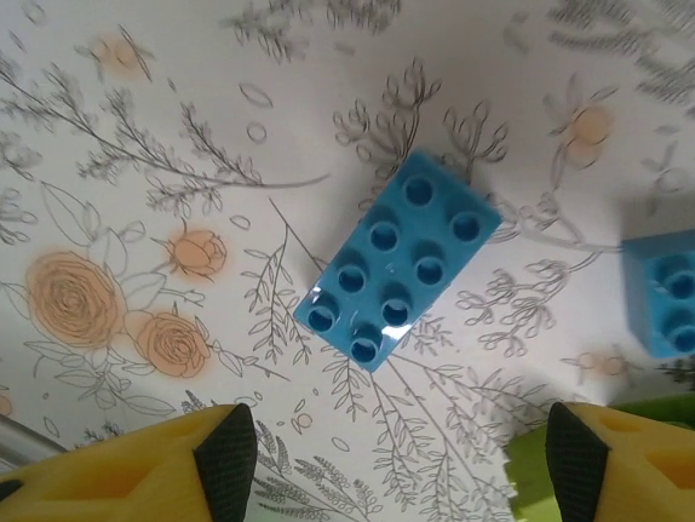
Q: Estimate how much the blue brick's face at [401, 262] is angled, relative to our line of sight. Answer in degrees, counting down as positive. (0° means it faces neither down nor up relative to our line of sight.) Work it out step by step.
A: Normal (right, down, forward): x=-0.19, y=0.27, z=-0.94
Result: 16
